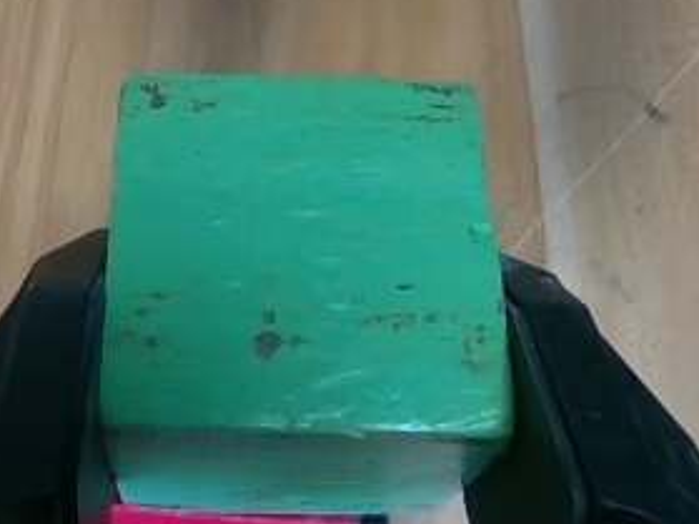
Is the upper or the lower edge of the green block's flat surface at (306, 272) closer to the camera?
lower

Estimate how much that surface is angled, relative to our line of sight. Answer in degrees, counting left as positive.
-4

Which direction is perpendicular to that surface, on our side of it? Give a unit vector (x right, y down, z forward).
(0.10, -0.43, -0.90)

